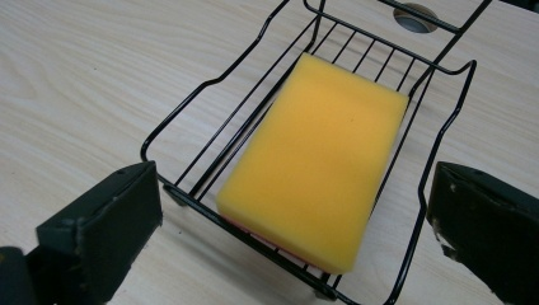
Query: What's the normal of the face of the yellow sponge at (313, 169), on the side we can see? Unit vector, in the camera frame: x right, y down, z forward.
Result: x=0.05, y=-0.44, z=-0.89
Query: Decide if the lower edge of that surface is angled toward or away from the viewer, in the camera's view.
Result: toward
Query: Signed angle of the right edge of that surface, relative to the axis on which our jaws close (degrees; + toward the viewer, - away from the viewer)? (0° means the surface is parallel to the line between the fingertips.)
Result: -2
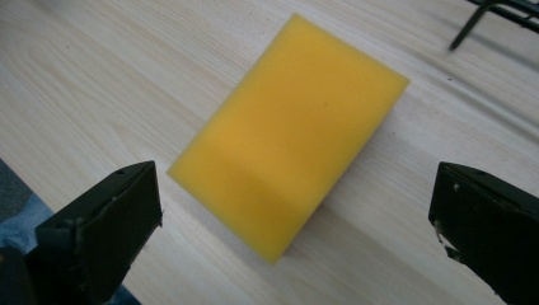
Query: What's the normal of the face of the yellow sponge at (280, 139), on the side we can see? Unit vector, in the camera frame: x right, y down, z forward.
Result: x=-0.12, y=-0.20, z=-0.97
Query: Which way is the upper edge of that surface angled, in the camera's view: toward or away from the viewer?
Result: away
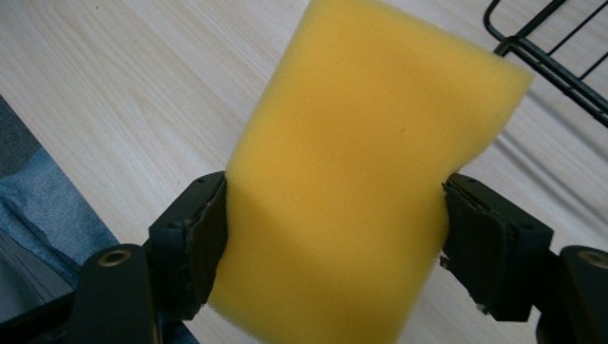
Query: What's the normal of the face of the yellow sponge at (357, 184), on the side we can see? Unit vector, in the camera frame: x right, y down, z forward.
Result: x=-0.07, y=0.02, z=-1.00
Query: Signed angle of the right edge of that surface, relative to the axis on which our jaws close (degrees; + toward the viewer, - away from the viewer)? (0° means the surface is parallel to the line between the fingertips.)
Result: 5
